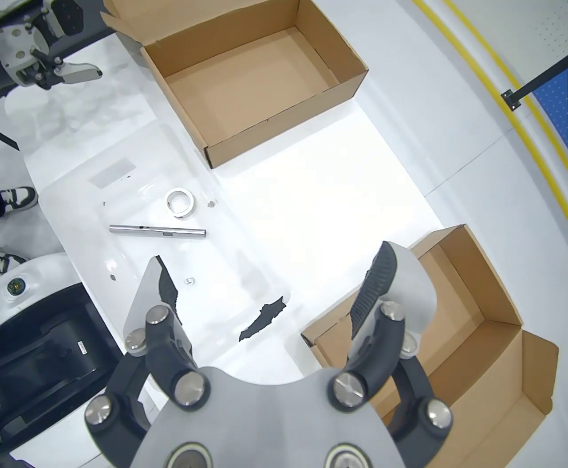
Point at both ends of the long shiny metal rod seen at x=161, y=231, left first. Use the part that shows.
x=108, y=228 and x=206, y=234
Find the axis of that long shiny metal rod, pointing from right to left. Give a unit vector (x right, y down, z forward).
x=-0.99, y=-0.09, z=-0.13
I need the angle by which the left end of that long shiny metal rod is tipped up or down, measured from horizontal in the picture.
4° up
